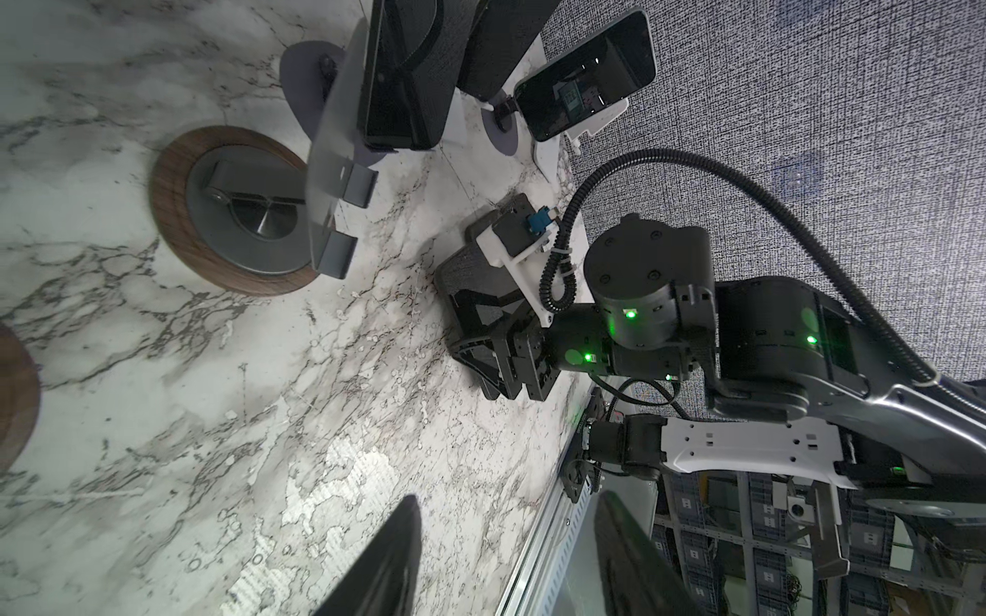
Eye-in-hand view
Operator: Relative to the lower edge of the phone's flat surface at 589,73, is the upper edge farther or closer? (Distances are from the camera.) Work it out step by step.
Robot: Normal (right, down, forward): [-0.08, 0.80, -0.60]
Result: Closer.
